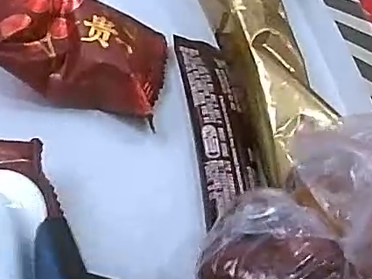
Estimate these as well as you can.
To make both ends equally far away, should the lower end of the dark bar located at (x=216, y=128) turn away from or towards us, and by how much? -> Turn it away from us by 38 degrees.
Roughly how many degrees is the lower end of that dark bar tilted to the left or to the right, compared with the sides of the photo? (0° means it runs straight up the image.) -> Right by 13 degrees.
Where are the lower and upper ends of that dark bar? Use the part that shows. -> (x=235, y=225) and (x=192, y=32)
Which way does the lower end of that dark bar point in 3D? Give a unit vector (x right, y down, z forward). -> (0.15, 0.79, -0.60)
